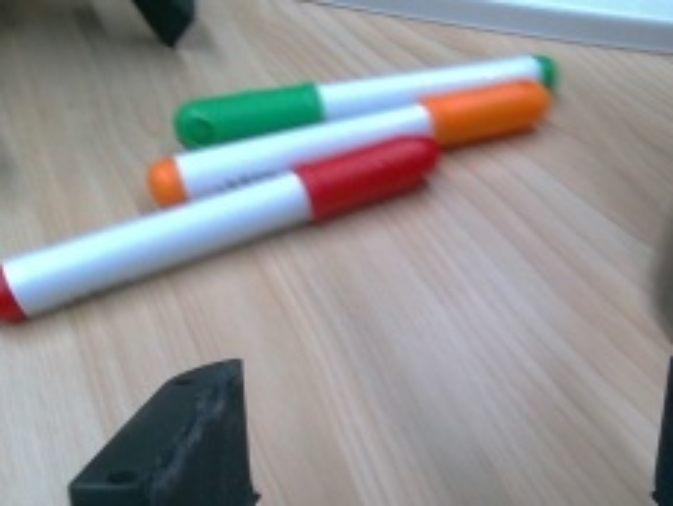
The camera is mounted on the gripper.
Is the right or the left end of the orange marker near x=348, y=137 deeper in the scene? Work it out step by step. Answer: Ends: right x=548, y=97; left x=147, y=179
Axis, left to right (right, down, forward): [0.95, -0.24, 0.22]
Result: Right
